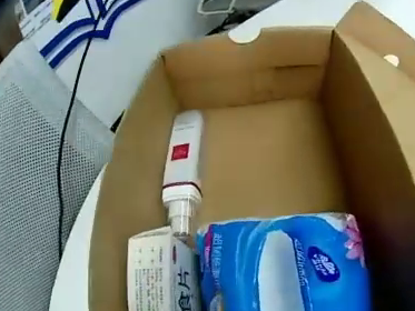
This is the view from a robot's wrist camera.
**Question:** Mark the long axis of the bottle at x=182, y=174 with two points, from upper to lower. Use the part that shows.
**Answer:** x=192, y=109 and x=179, y=240

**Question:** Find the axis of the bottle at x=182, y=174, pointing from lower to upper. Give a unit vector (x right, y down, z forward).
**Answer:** x=0.04, y=-0.84, z=0.54

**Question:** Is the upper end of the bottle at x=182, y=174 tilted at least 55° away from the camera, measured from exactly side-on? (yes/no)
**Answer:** no

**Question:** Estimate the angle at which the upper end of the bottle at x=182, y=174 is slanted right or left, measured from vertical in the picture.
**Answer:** right by 5°

